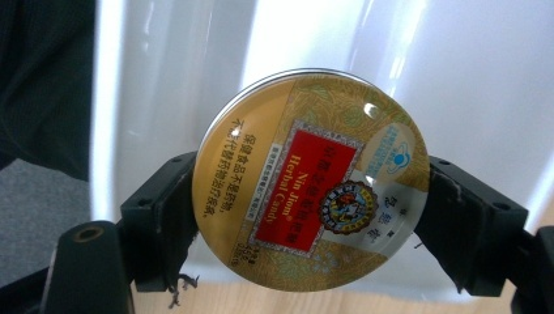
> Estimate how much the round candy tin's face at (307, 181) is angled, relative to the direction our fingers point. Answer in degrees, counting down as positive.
1
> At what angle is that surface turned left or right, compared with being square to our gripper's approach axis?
2° right
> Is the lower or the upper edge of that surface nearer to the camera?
Upper
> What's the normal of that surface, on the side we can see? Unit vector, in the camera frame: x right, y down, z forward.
x=0.04, y=0.33, z=-0.94
